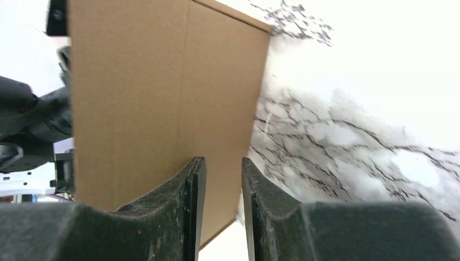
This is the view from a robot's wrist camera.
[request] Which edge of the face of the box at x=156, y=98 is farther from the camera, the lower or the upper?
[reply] the lower edge
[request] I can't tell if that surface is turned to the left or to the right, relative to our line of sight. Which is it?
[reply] to the right
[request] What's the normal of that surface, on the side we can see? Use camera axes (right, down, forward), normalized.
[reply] x=0.72, y=0.29, z=-0.63
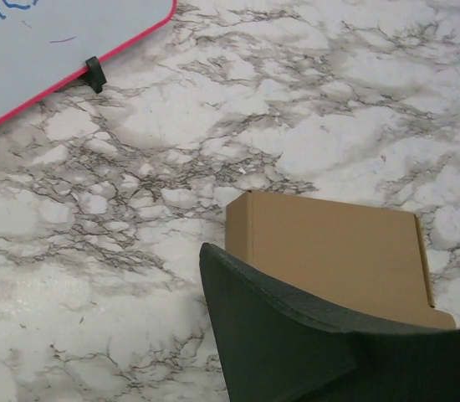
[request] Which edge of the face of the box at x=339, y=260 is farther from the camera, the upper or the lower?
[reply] the upper edge
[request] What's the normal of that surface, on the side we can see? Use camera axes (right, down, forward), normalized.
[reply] x=0.40, y=-0.29, z=-0.87
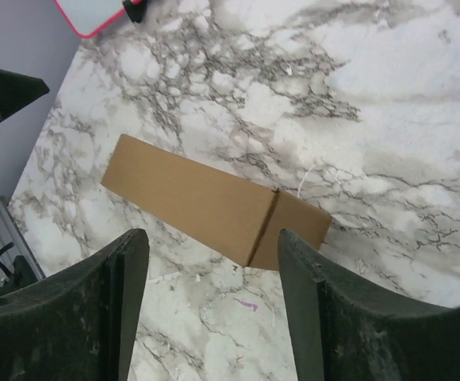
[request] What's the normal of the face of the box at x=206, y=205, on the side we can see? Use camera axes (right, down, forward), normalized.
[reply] x=-0.55, y=-0.26, z=-0.79
